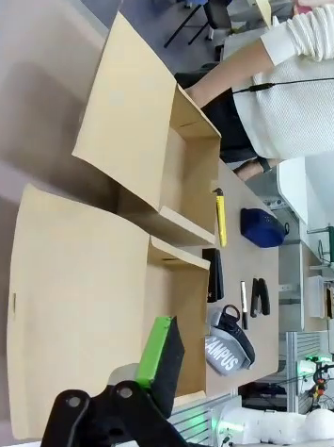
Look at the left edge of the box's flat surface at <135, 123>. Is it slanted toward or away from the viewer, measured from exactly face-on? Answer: Toward
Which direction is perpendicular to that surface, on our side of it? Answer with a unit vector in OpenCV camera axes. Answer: x=0.89, y=-0.06, z=-0.46
